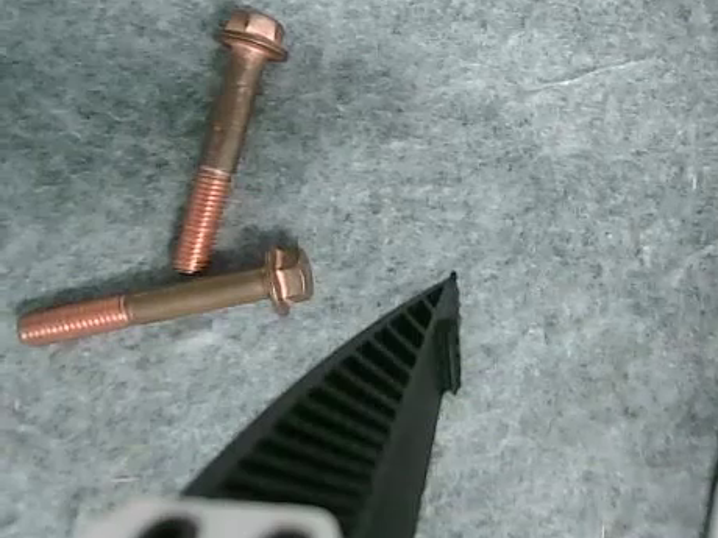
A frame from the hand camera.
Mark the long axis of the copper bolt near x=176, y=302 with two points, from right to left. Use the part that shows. x=311, y=275 and x=18, y=332
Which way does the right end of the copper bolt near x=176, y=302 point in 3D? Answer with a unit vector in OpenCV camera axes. x=0.97, y=-0.18, z=-0.13
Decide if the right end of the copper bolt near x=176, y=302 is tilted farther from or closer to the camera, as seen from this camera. closer to the camera
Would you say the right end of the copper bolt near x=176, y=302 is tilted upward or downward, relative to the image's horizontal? upward
